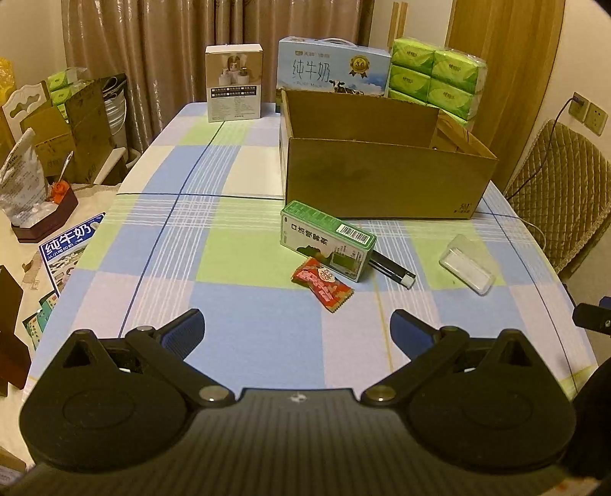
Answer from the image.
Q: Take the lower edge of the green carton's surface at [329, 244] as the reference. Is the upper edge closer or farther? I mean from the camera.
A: Closer
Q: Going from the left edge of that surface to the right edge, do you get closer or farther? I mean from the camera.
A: Closer
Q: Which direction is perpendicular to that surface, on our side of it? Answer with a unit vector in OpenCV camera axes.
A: [-0.53, 0.54, -0.65]
